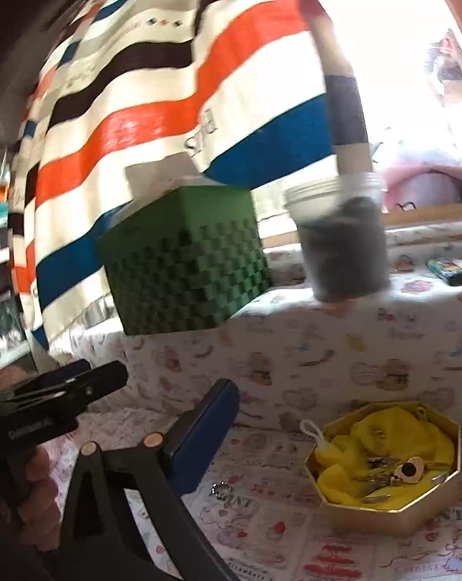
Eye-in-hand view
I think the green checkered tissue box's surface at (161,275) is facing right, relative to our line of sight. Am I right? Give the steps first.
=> Normal (right, down, forward): (-0.52, 0.32, -0.79)
Result: No.
